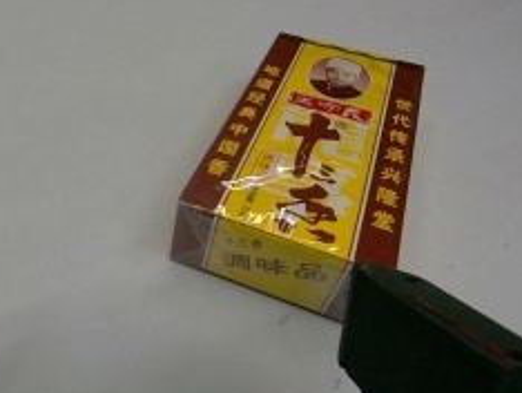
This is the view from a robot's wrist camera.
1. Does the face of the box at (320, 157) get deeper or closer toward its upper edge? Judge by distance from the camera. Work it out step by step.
Normal (right, down, forward): (0.23, -0.73, -0.64)
Result: deeper
